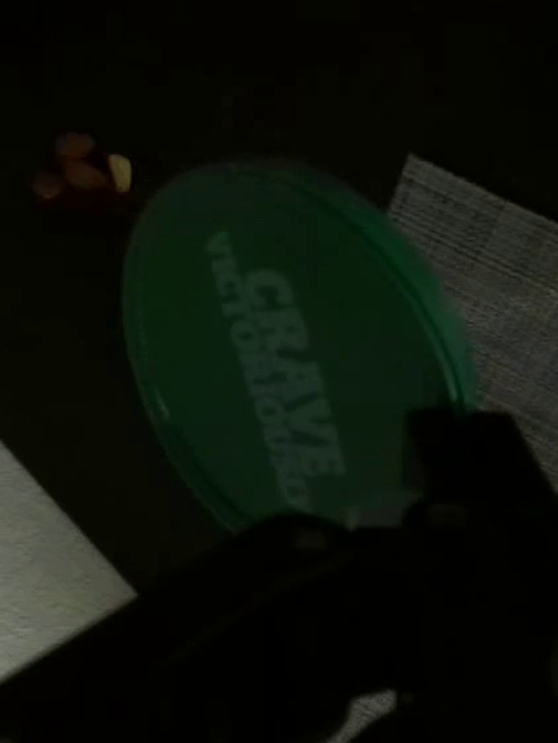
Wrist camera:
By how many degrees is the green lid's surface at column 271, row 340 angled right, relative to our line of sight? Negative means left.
-36
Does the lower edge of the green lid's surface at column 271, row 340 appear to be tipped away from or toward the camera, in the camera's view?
Away.
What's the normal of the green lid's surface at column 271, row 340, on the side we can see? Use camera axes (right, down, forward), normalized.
(-0.55, 0.36, -0.75)
